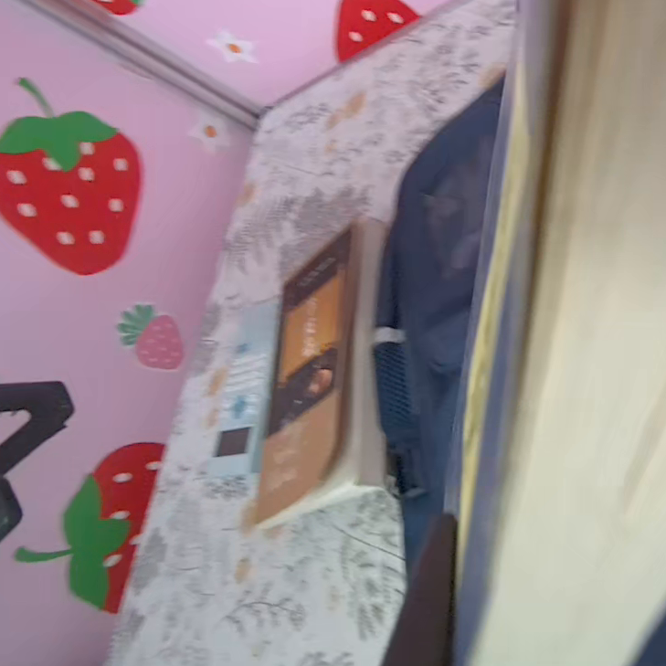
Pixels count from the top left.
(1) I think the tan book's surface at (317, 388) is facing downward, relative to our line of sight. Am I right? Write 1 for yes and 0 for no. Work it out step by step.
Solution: Normal (right, down, forward): (-0.86, -0.26, -0.44)
Result: 0
